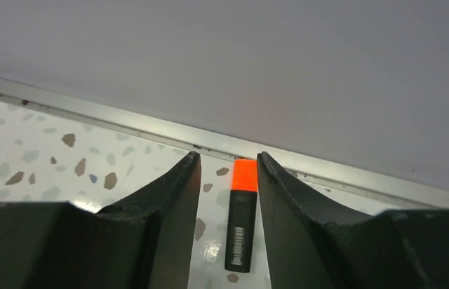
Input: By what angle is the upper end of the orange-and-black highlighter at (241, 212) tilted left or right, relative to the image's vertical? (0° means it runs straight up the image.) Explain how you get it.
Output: Ends: upper (245, 159); lower (237, 272)
Result: Right by 4°.
